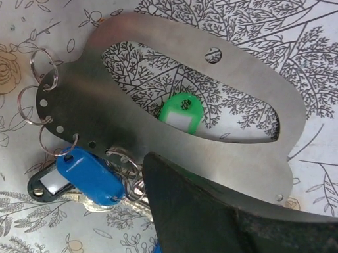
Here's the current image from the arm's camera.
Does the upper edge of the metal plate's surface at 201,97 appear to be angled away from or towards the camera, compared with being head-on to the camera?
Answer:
towards the camera
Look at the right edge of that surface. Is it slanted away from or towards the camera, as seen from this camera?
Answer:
away from the camera
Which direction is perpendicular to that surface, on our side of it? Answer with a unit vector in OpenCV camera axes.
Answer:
x=0.24, y=0.28, z=-0.93
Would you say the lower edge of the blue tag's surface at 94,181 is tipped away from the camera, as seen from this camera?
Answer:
yep
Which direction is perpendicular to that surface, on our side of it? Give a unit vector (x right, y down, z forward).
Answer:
x=0.28, y=0.38, z=-0.88
